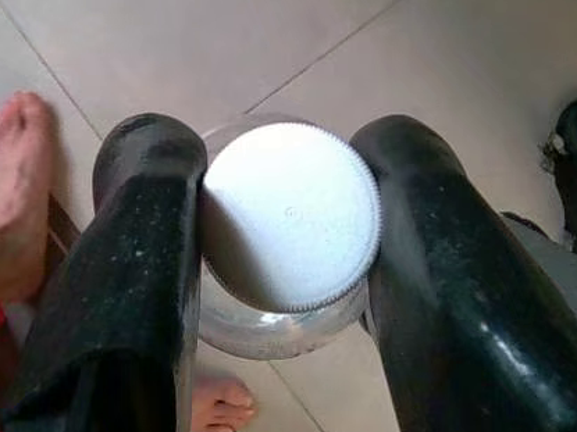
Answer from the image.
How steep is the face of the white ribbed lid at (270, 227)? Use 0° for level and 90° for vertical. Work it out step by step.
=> Normal (right, down, forward): [-0.03, -0.18, -0.98]
Up: [-0.02, 0.25, -0.97]
Result: 25 degrees.
